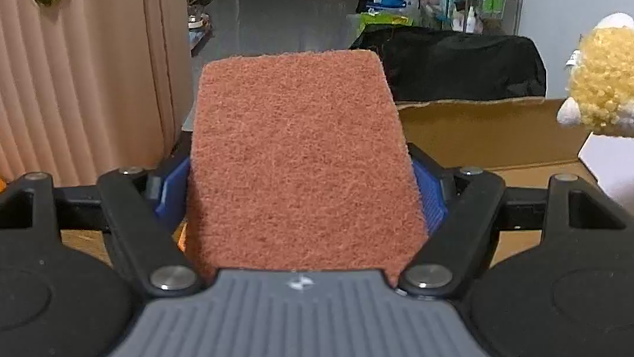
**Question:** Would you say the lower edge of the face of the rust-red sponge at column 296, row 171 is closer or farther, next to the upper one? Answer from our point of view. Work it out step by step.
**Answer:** Normal (right, down, forward): (-0.01, -0.49, -0.87)
Result: Closer.

